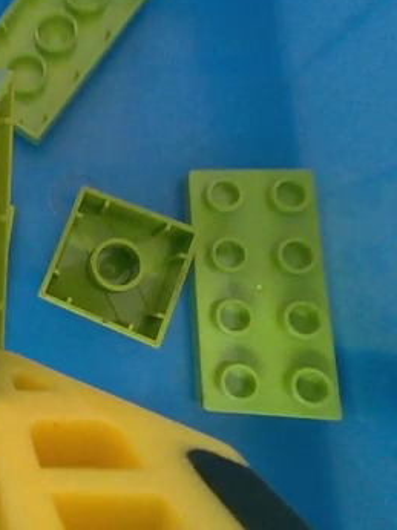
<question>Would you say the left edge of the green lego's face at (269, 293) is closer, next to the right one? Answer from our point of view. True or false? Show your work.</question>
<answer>Normal (right, down, forward): (0.23, -0.06, -0.97)
Result: True</answer>
